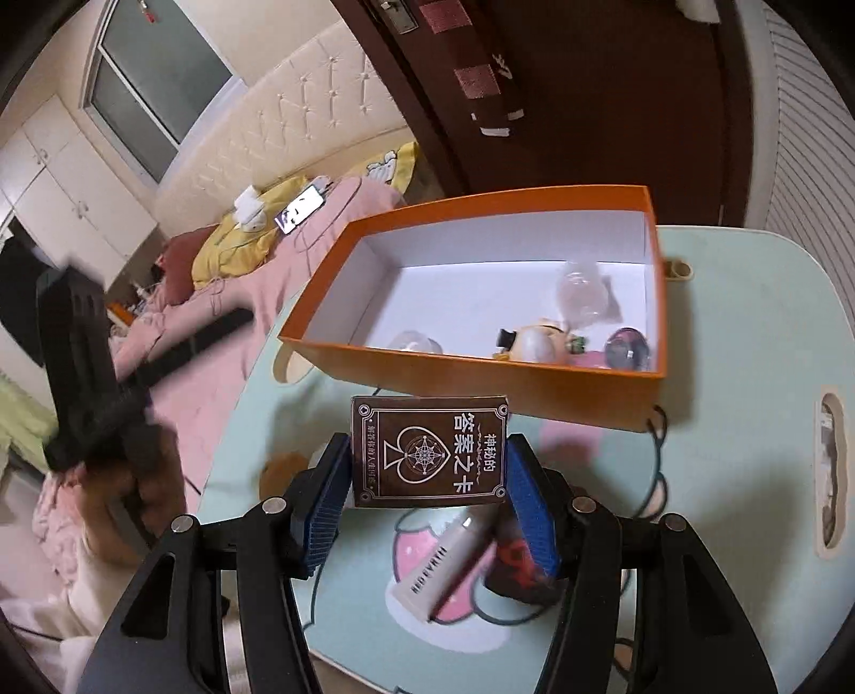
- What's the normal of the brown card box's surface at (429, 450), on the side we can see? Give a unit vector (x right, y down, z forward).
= [0.04, -0.20, -0.98]
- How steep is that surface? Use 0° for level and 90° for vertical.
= 36°
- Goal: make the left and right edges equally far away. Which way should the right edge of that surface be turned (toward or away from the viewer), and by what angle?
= turn it 3° toward the viewer
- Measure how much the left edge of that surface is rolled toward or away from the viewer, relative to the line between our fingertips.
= 2° toward
